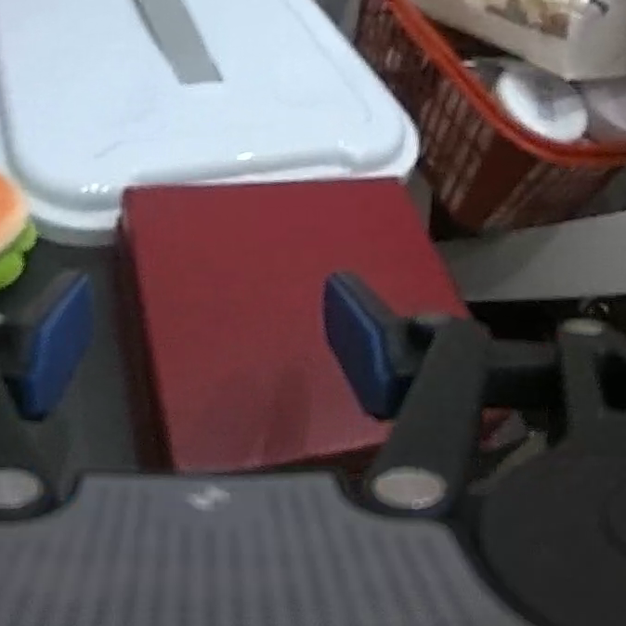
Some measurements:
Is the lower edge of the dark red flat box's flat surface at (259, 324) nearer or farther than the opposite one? Nearer
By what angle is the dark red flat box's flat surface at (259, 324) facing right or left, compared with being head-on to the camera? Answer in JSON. {"direction": "right", "degrees": 14}
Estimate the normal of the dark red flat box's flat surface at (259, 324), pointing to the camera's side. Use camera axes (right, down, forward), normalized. (0.26, -0.56, -0.79)
